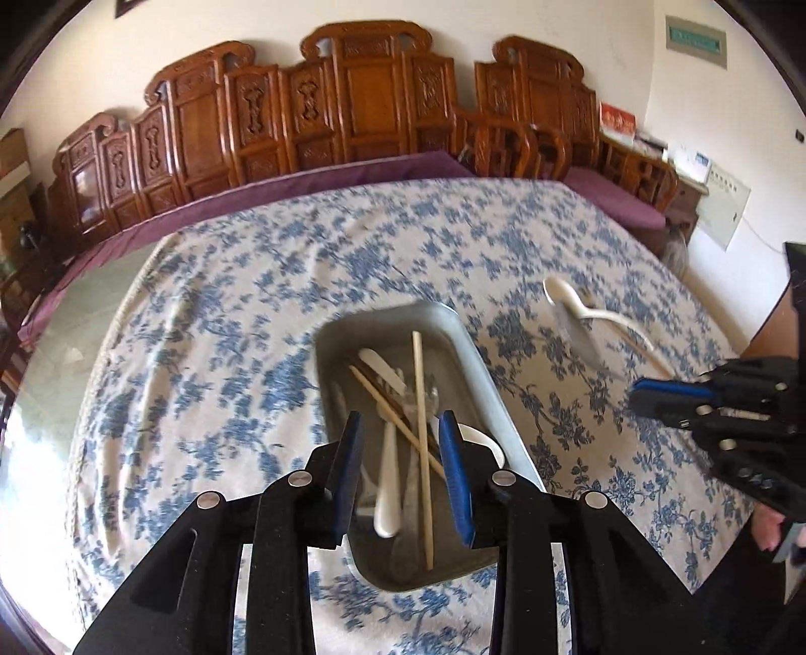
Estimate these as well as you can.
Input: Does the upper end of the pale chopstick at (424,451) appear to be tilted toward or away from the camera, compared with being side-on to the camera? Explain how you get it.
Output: Ends: upper (416,331); lower (430,570)
Axis, lower to upper (right, down, forward): x=-0.03, y=-0.78, z=0.62
Result: away
